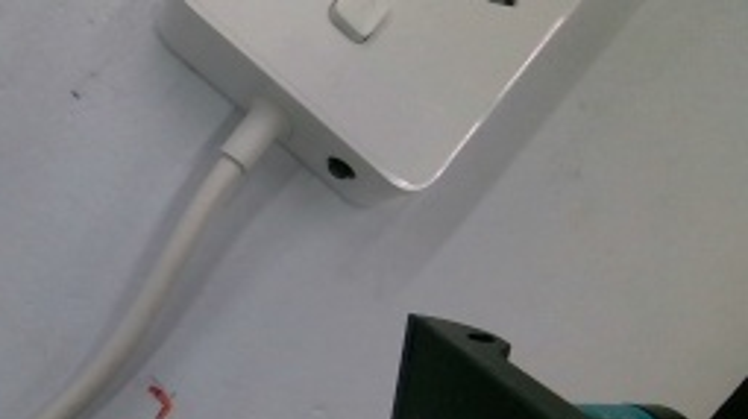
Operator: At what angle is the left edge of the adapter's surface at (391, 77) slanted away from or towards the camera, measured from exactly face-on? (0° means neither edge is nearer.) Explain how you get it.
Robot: Normal (right, down, forward): (0.41, -0.13, -0.90)
Result: 26° towards
